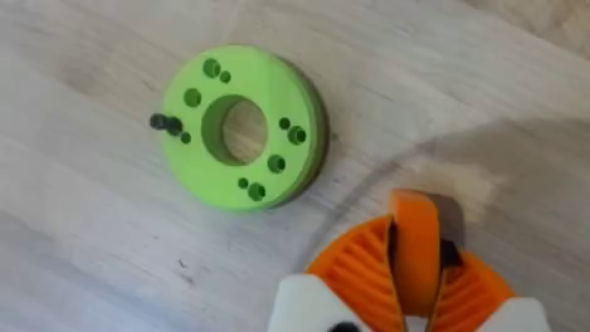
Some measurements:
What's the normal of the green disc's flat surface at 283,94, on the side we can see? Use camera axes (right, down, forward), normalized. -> (-0.36, 0.03, -0.93)
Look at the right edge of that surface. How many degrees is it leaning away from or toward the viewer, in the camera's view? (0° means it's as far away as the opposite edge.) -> Toward the viewer by 22°
